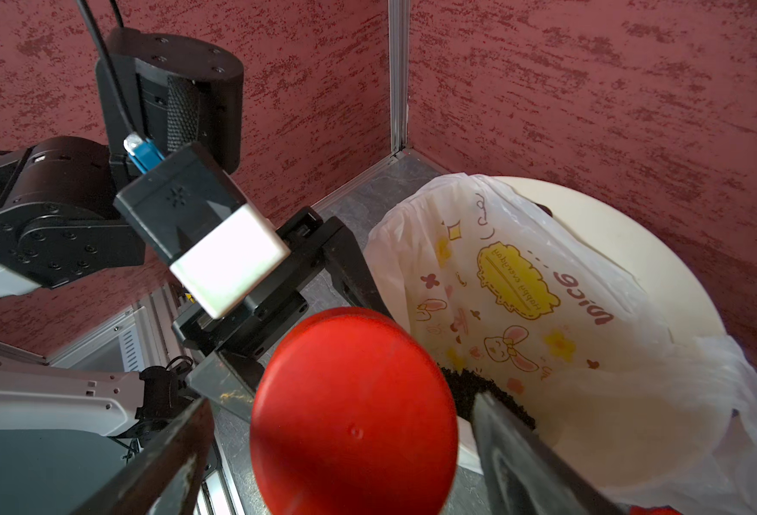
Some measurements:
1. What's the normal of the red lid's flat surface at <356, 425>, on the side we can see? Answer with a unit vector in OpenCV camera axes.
x=0.16, y=-0.12, z=-0.98
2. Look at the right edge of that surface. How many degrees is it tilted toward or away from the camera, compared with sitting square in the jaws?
2 deg away from the camera
